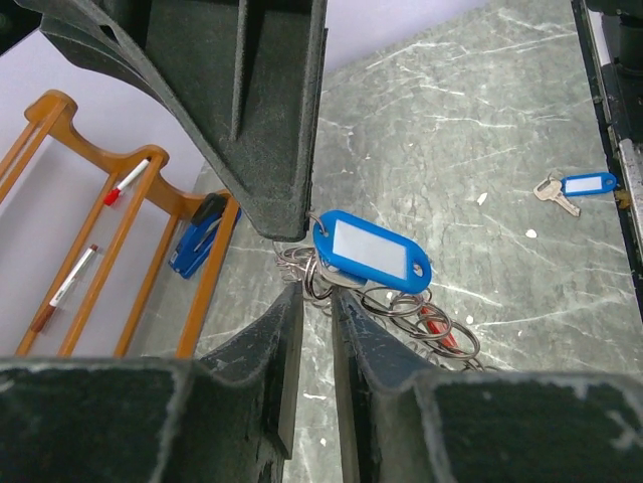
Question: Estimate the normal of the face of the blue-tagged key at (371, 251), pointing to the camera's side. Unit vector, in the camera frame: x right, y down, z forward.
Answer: (0.37, -0.41, -0.84)

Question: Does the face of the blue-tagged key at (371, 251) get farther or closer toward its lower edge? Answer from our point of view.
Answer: Closer

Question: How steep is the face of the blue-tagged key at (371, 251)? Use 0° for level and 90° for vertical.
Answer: 54 deg

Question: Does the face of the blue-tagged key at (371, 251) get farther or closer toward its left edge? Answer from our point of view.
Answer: Closer

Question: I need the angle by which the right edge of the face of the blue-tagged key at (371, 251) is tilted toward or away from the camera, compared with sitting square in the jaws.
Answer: 23 deg away

